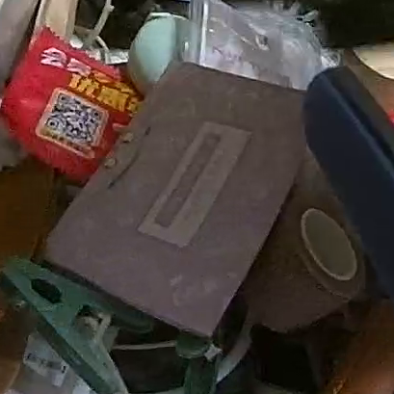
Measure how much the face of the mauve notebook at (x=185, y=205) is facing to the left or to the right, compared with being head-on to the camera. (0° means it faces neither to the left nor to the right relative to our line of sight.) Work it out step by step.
Normal (right, down, forward): (-0.12, -0.46, -0.88)
Result: left by 9 deg
